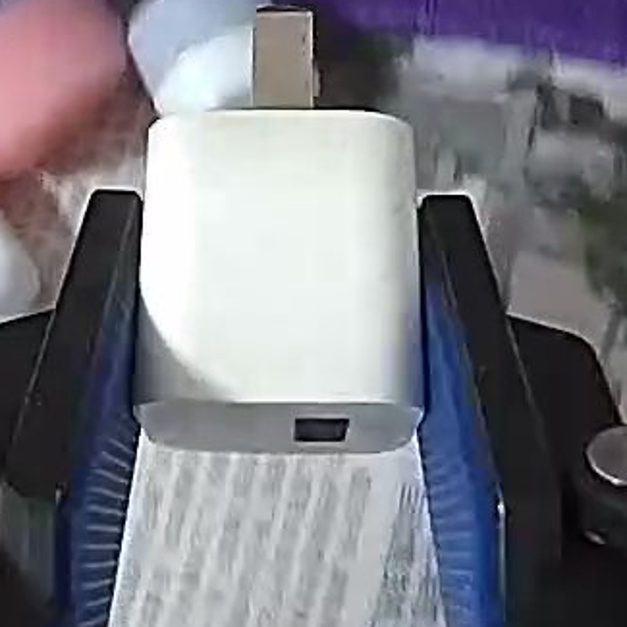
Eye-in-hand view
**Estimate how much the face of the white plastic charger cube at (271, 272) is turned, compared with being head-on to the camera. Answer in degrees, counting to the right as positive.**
-3

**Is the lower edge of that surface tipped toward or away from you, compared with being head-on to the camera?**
toward me

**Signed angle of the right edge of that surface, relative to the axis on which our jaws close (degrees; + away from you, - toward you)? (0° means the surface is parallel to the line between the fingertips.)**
-3

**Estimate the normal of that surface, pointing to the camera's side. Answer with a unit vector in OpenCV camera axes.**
[-0.02, -0.18, -0.98]

